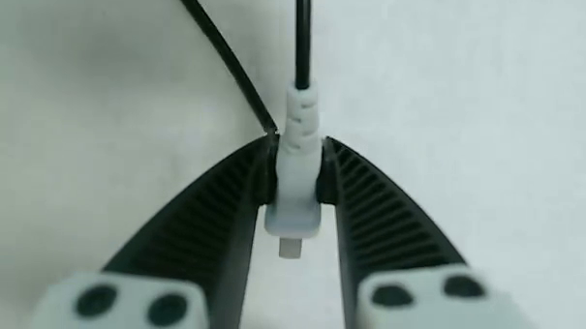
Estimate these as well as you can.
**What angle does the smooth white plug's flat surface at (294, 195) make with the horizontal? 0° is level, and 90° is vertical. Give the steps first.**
Normal (right, down, forward): [0.00, 0.34, -0.94]
Up: [-0.09, 0.63, -0.77]
Result: 21 degrees.

